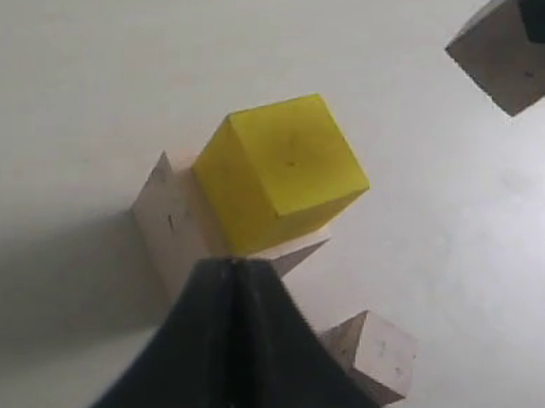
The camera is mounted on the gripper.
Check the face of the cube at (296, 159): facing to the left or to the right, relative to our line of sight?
right
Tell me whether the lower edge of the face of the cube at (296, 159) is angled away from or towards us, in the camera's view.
towards
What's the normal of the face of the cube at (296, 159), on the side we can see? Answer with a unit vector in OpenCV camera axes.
[0.41, -0.42, -0.81]
